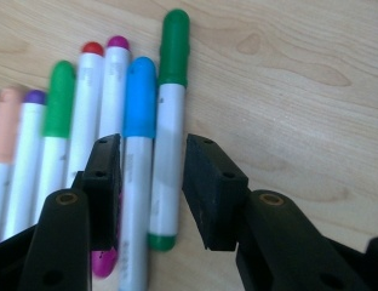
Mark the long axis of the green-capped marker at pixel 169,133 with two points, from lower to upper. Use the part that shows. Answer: 162,250 and 177,10
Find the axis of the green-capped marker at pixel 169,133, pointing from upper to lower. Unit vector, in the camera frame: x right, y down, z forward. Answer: (-0.05, 0.99, -0.11)
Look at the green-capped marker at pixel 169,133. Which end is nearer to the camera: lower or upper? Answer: lower
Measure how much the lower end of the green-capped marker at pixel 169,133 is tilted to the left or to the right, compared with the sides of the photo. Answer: left by 4°
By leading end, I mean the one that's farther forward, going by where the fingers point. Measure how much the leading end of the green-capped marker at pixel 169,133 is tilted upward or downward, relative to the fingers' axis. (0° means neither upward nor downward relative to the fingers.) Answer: up by 66°
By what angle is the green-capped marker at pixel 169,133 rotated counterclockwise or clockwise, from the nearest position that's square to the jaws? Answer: CW by 5°
